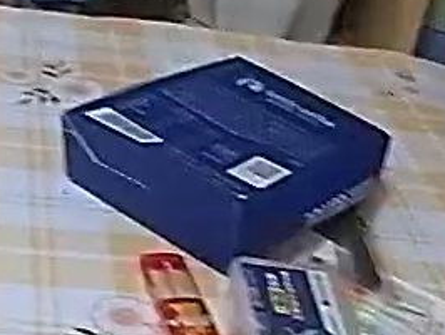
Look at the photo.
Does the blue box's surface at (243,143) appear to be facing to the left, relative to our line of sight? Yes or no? no
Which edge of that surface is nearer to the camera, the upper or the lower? the lower edge
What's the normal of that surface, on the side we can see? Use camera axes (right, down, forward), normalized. x=0.22, y=-0.84, z=-0.49
